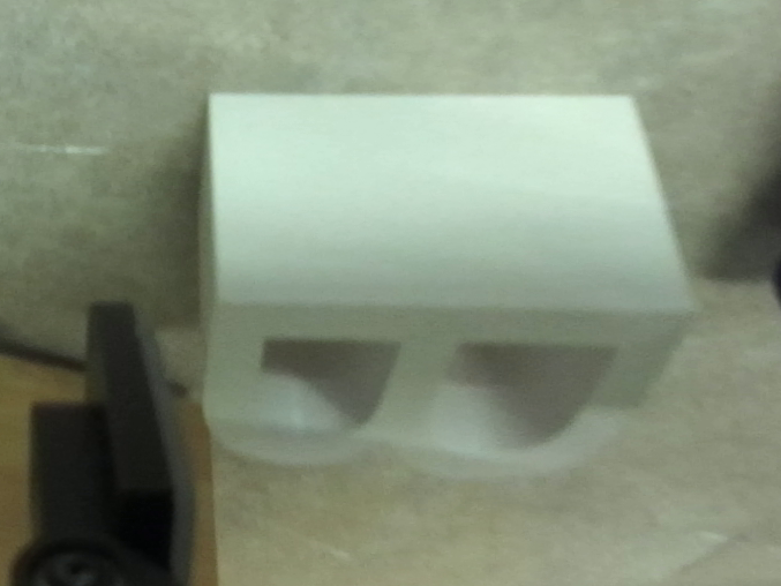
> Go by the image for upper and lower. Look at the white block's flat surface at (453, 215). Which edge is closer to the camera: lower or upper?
lower
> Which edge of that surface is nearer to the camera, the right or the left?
left
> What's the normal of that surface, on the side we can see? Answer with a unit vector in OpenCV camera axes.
[0.19, -0.59, -0.79]
